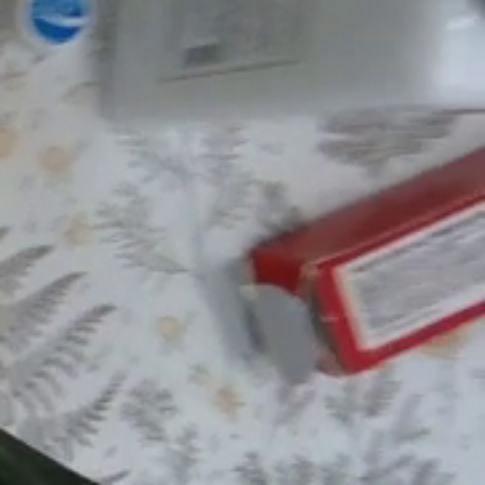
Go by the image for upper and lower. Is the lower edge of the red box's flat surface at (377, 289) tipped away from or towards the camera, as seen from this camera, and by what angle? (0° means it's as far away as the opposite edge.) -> 7° away.
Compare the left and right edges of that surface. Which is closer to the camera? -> Left.
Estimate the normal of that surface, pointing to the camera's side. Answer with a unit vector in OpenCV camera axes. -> [0.56, 0.06, -0.83]
